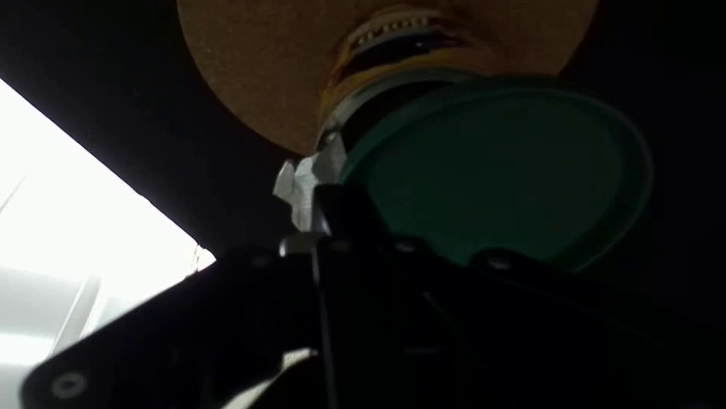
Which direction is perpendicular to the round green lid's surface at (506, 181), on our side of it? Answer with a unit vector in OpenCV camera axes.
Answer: [0.05, 0.67, -0.74]
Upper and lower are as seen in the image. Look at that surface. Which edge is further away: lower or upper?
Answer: the lower edge
